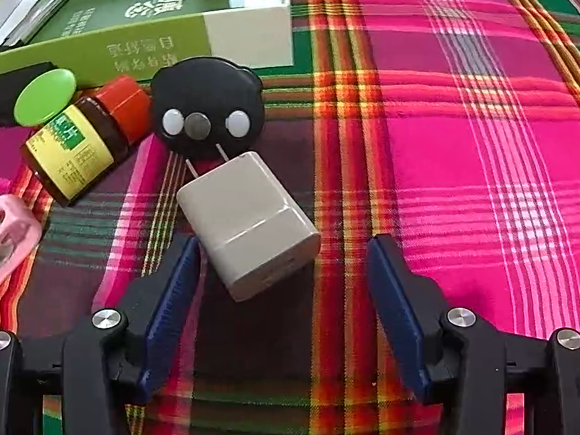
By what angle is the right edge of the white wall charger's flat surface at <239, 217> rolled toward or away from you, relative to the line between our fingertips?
Toward by 5 degrees.
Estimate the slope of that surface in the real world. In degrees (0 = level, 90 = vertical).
1 degree.
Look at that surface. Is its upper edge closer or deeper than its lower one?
Deeper.
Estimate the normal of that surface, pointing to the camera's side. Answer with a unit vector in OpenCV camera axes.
[-0.07, -0.46, -0.89]
